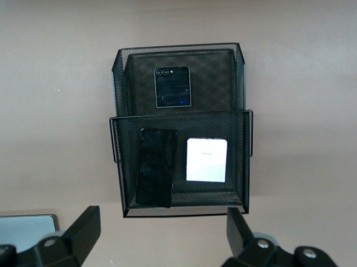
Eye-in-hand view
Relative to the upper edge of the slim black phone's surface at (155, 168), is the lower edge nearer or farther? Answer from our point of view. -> farther
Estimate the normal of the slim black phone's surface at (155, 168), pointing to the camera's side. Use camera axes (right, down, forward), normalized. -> (-0.06, 0.16, -0.99)
